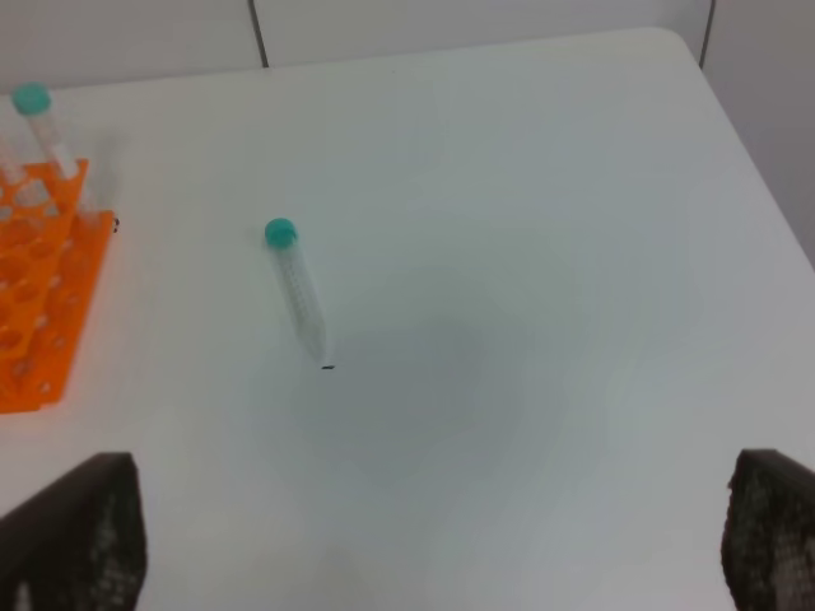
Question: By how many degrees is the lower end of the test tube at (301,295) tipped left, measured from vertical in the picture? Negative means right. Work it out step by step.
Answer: Ends: lower (325,371); upper (277,219)
Result: -17

